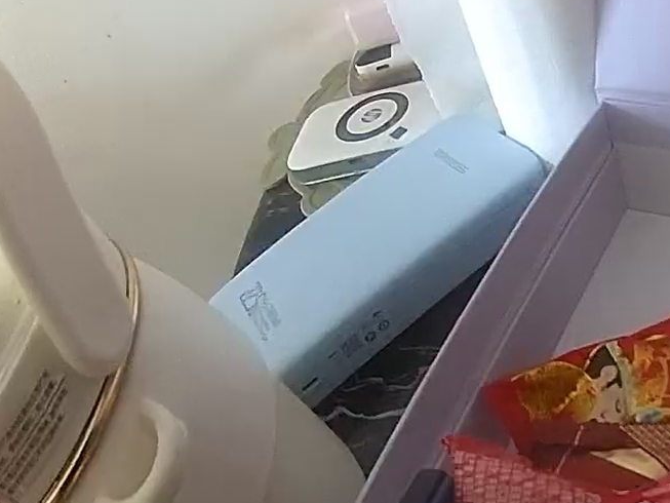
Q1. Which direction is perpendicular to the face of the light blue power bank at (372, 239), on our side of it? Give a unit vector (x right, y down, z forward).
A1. (-0.43, -0.65, -0.63)

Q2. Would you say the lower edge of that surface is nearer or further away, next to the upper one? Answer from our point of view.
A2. Nearer

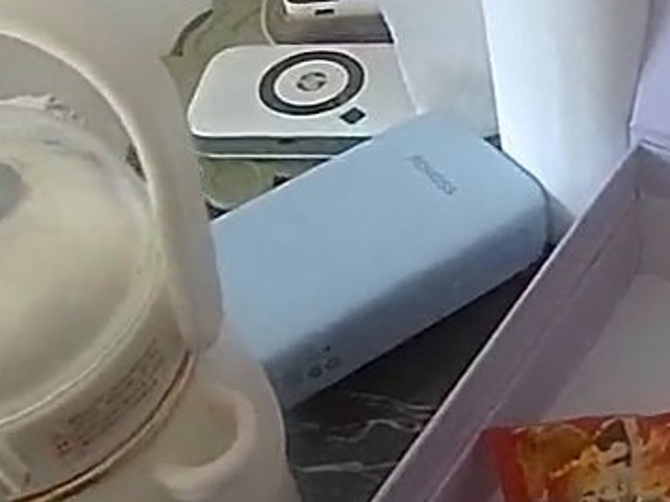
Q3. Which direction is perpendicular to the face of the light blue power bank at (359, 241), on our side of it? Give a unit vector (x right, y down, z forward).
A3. (-0.14, -0.69, -0.71)

